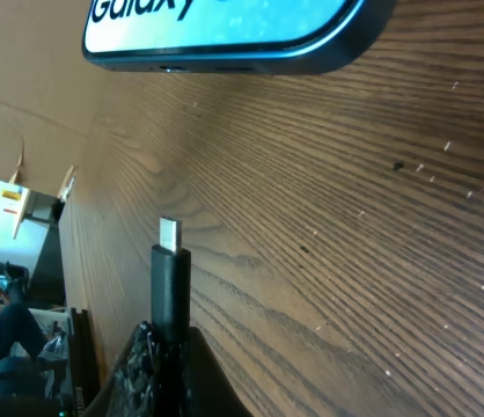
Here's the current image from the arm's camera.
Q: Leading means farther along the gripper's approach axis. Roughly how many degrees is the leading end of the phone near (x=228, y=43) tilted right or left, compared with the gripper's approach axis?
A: 41° left
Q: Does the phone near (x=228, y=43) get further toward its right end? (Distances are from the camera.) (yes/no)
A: No
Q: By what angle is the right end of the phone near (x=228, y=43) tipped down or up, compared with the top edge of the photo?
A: 1° up
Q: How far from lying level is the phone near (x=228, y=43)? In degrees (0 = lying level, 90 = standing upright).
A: 20°
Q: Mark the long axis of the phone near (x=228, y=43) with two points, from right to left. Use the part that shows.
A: (x=387, y=40) and (x=82, y=46)
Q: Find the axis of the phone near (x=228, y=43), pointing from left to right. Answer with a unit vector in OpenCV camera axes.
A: (0.76, 0.29, -0.58)
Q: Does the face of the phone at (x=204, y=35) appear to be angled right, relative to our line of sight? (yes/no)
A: No
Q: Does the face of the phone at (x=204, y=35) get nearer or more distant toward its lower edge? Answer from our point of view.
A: Nearer
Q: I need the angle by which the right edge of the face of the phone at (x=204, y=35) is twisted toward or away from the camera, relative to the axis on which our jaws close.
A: 47° toward
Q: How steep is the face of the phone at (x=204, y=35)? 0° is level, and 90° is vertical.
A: 20°
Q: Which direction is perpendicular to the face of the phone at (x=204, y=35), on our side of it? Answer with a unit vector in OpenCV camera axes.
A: (-0.61, -0.08, -0.79)
